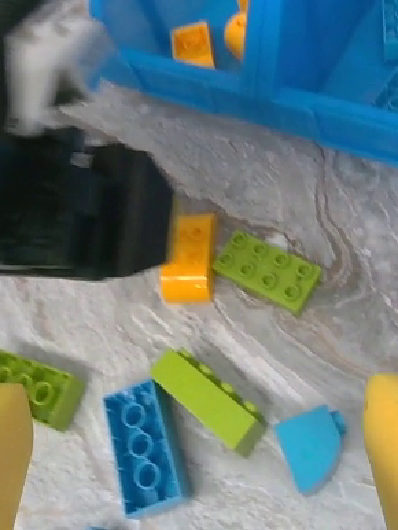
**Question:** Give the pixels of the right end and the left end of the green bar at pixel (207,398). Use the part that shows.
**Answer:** (257,441) and (160,357)

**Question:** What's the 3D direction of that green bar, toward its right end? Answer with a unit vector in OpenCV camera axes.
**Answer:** [0.72, 0.50, -0.48]

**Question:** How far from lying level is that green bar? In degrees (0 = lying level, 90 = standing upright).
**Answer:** 0 deg

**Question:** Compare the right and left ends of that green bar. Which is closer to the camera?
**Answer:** the right end

